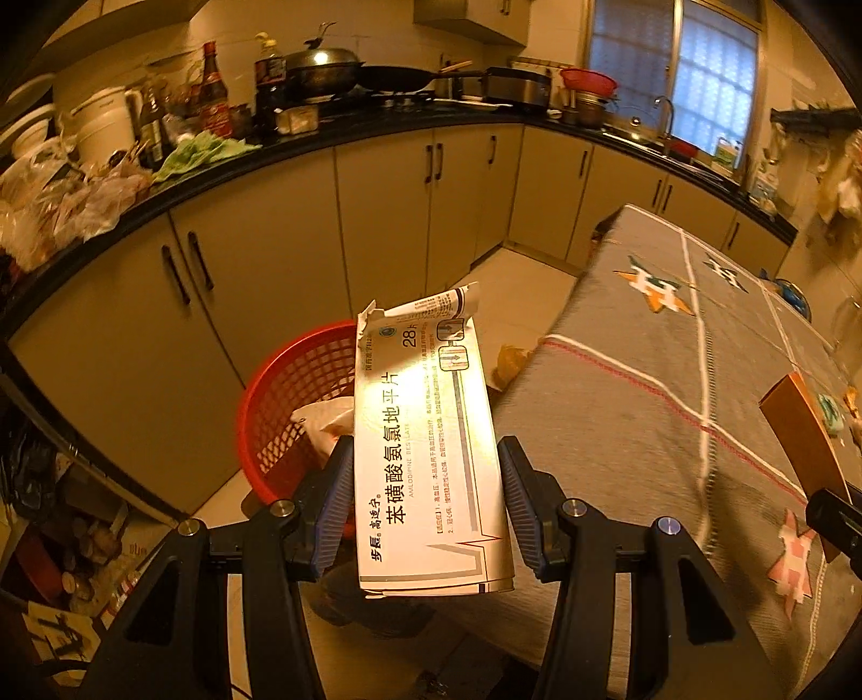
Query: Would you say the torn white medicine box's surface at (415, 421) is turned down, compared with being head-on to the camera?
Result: No
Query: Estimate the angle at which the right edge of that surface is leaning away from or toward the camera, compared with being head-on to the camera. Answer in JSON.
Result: {"direction": "toward", "degrees": 2}
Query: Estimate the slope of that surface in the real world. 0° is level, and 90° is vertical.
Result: 10°
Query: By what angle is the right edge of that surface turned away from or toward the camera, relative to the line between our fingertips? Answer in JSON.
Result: {"direction": "toward", "degrees": 1}
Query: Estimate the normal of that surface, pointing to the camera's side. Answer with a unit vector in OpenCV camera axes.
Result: x=0.01, y=-0.56, z=-0.83
